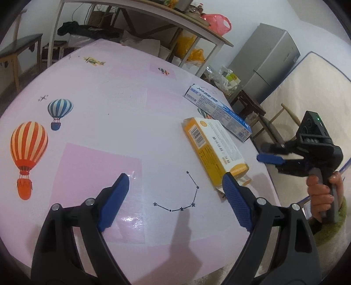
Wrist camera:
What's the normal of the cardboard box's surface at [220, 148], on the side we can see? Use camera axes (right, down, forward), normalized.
x=0.43, y=-0.60, z=-0.68
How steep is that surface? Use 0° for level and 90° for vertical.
3 degrees
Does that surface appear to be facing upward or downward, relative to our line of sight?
upward
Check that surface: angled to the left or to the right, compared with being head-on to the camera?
to the right
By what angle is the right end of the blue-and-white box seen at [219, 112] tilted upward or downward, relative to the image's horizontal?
38 degrees downward
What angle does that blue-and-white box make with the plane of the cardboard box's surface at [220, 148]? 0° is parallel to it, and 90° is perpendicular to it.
0 degrees
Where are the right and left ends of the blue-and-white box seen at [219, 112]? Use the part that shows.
[249, 137] and [188, 89]
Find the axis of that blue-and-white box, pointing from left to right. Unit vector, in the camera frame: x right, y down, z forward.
x=0.79, y=0.61, z=-0.05
